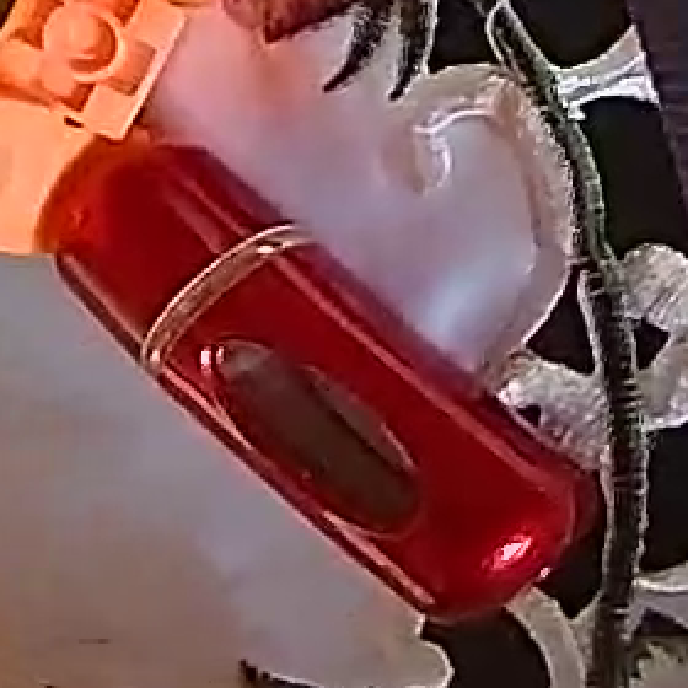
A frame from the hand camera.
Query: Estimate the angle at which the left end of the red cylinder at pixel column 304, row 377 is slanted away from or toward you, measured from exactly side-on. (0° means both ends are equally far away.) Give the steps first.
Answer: Ends: left column 80, row 160; right column 542, row 575
Axis, right to left (right, down, forward): (-0.69, -0.67, 0.28)
Result: Away from me by 17 degrees
